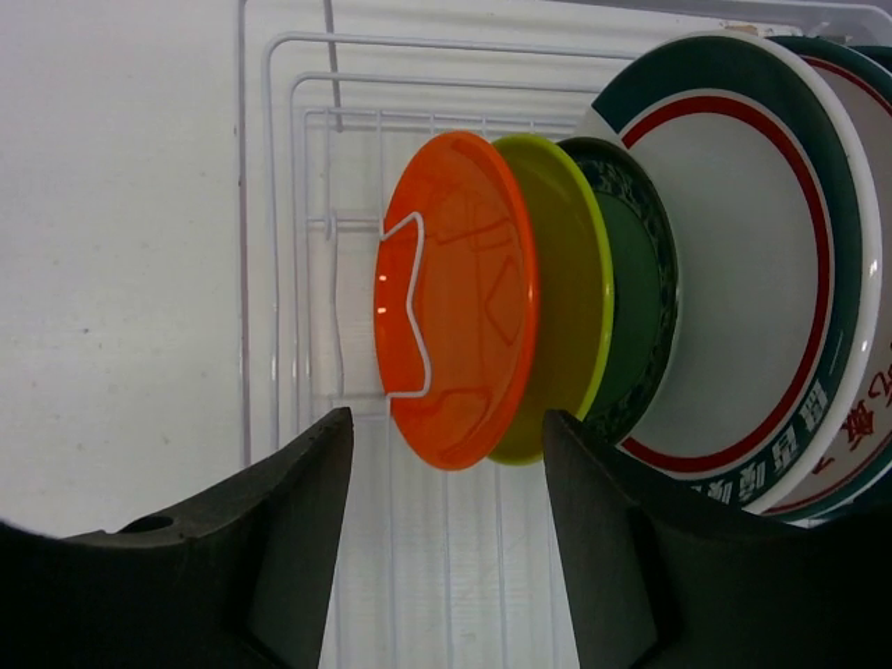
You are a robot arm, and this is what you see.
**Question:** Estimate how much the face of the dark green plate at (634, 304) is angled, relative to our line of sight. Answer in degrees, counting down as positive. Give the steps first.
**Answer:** Normal (right, down, forward): (-0.85, -0.03, -0.52)
Result: -5

